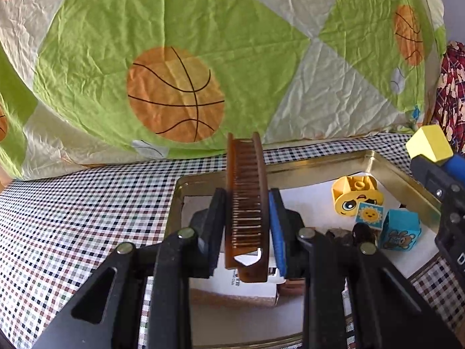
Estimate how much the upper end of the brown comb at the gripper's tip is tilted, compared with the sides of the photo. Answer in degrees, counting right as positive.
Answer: -1
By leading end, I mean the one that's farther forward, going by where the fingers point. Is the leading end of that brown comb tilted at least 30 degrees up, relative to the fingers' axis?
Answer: Yes
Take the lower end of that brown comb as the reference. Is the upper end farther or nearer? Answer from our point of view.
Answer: Farther
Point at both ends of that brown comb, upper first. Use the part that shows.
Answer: <245, 132> and <248, 282>
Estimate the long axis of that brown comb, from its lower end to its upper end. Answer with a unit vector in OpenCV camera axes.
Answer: x=0.02, y=-0.88, z=0.47
